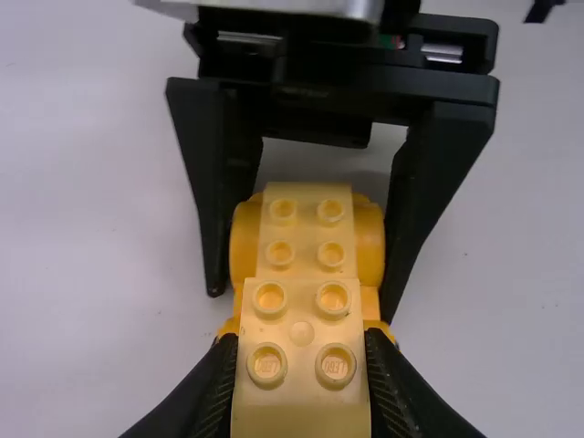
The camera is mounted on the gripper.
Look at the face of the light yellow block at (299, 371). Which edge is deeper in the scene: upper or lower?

The upper edge.

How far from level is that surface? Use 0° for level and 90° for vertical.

4°.

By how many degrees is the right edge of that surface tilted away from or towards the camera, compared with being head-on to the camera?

Towards the camera by 3°.

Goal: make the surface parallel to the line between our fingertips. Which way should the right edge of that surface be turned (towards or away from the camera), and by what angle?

Turn it away from the camera by 3°.

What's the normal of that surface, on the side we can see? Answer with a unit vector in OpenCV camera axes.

[-0.08, -0.57, -0.82]

